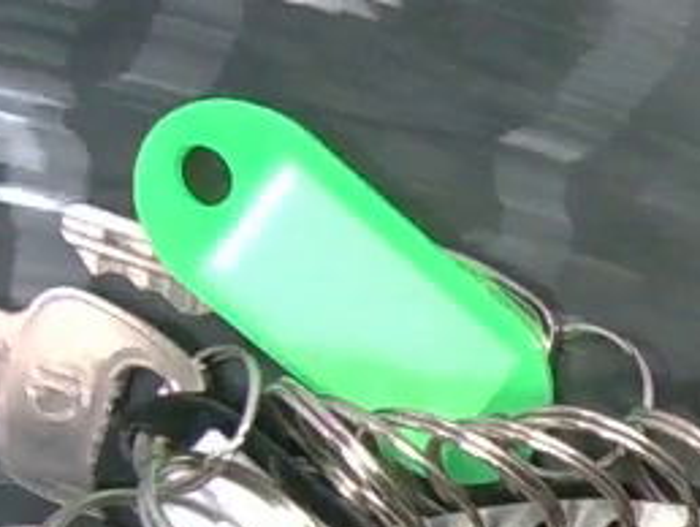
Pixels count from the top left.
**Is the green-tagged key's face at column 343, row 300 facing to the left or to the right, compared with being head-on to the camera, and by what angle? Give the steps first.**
Normal (right, down, forward): x=-0.38, y=0.01, z=-0.92
Result: 23 deg to the left

